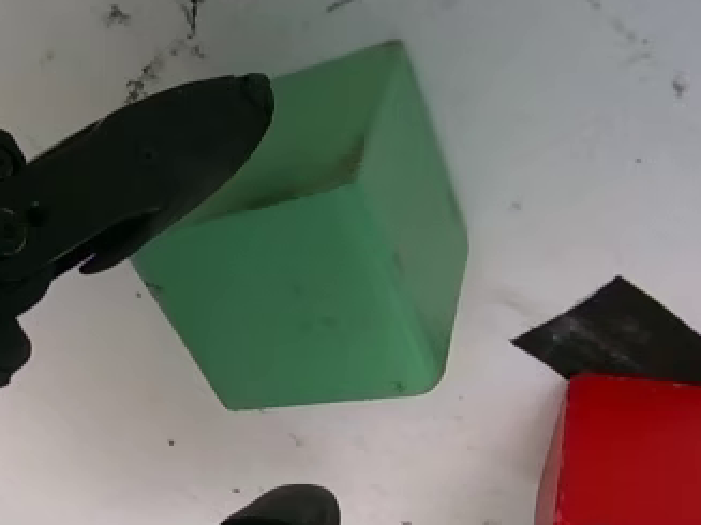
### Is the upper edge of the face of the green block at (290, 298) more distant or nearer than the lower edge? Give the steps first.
Normal (right, down, forward): x=-0.20, y=0.62, z=-0.76
Result: nearer

